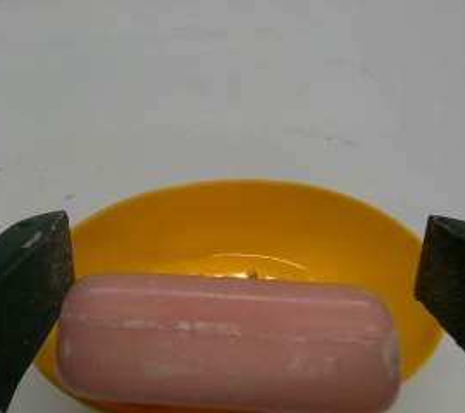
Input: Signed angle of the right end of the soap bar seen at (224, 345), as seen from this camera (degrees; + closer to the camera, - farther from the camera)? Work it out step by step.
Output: Ends: right (399, 352); left (56, 338)
Axis, left to right (right, down, forward): [1.00, 0.02, 0.01]
Result: 0
